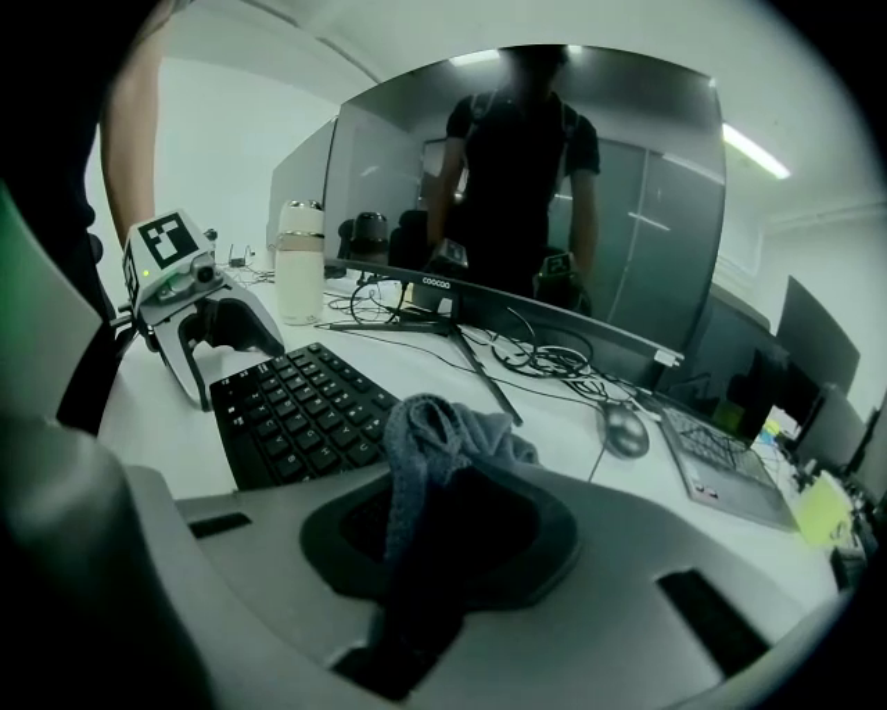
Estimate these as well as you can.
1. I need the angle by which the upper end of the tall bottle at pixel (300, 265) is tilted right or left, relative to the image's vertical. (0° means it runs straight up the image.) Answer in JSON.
{"direction": "right", "degrees": 3}
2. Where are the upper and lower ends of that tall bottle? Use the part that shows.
(306, 203) and (299, 325)
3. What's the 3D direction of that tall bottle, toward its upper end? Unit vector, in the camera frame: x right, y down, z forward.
[0.22, -0.88, -0.41]
